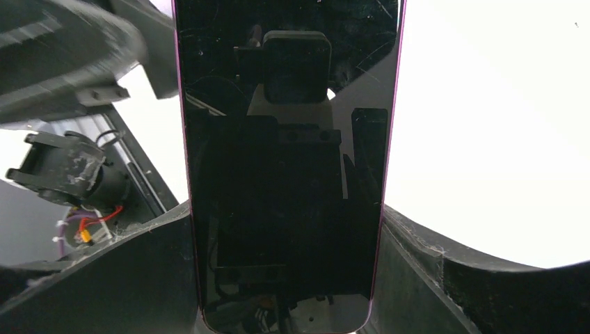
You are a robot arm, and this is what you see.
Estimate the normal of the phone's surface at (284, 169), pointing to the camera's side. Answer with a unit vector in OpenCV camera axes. (0.07, 0.29, -0.95)
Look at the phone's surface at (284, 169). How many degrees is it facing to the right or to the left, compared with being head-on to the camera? right by 2 degrees
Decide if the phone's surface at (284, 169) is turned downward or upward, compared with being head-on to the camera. down
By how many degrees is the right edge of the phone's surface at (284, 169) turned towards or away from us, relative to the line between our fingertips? away by 3 degrees
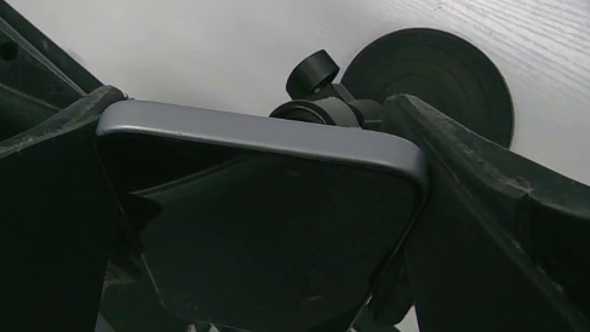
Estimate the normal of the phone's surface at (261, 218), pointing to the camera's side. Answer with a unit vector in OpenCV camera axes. (-0.10, 0.80, -0.60)
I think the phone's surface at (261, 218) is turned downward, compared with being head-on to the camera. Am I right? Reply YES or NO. YES
